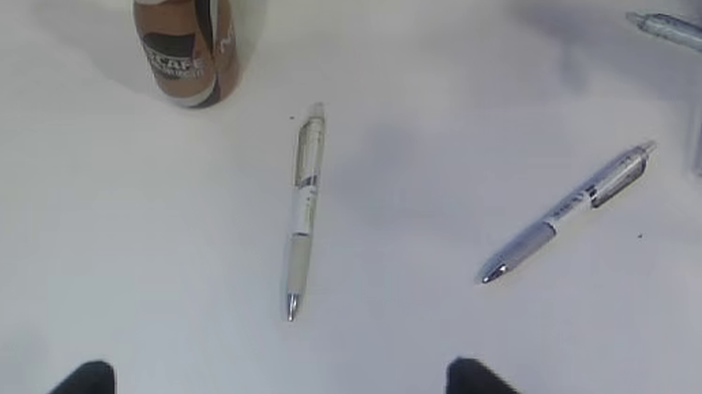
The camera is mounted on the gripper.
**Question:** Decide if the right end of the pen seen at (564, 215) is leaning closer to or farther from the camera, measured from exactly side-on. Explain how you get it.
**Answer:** Ends: right (656, 144); left (480, 280)
Axis, left to right (right, down, forward): [0.77, -0.56, 0.29]
Result: farther

